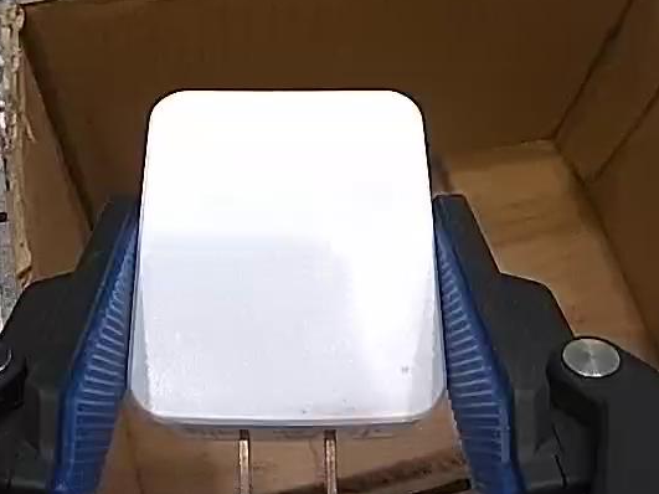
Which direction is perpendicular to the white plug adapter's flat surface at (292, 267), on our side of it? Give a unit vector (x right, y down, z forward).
x=0.06, y=-0.35, z=-0.94

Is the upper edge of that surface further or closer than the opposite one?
Further

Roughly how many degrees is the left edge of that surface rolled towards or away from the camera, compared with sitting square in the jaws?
0°

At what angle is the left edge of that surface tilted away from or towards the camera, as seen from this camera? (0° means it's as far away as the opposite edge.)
1° towards

